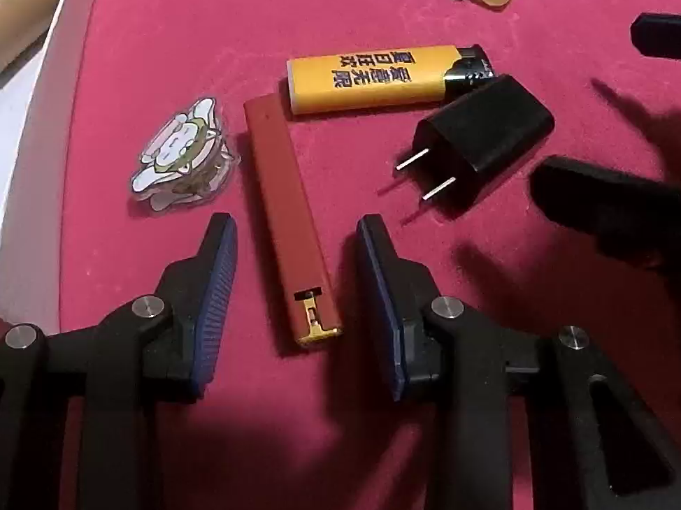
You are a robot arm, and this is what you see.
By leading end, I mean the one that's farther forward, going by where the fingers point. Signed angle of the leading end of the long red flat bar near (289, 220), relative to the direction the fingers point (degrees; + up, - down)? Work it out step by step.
Ends: upper (262, 94); lower (318, 344)
Axis, lower to upper (right, down, forward): x=-0.25, y=-0.93, z=0.27
Fingers: x=-0.11, y=-0.54, z=0.84
Result: 40

